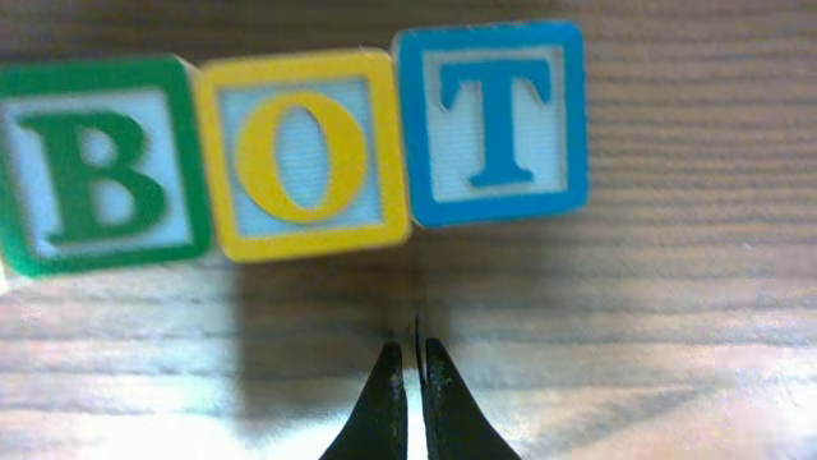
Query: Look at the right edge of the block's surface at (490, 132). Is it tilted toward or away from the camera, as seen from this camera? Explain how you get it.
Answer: Normal (right, down, forward): (0.13, 0.16, -0.98)
Result: away from the camera
